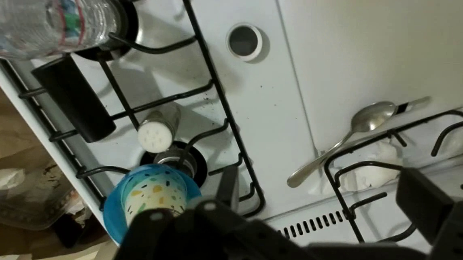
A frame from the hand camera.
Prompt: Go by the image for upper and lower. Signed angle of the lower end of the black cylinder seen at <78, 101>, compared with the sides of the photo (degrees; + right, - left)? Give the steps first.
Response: Ends: lower <103, 137>; upper <49, 61>
Result: 35

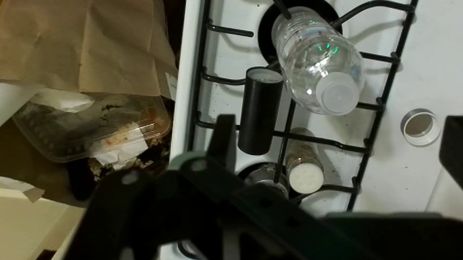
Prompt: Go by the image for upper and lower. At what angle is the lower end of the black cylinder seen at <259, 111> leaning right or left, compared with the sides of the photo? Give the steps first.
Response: Ends: lower <253, 155>; upper <265, 67>
Result: left by 7 degrees

